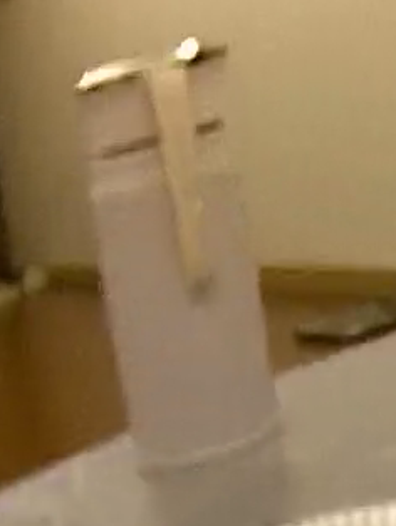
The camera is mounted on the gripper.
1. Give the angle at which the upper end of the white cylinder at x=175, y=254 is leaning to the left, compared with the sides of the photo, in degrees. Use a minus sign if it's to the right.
7
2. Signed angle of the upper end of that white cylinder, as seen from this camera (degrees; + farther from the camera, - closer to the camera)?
-7
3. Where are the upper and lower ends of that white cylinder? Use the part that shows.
x=157, y=49 and x=206, y=460
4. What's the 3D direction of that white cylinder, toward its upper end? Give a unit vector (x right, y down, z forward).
(-0.18, -0.97, -0.14)
